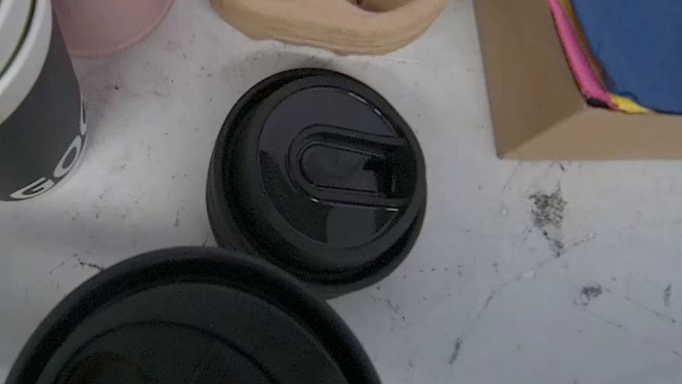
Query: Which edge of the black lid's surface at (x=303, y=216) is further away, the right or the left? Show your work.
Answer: Normal (right, down, forward): [0.39, -0.24, -0.89]
Result: Right.
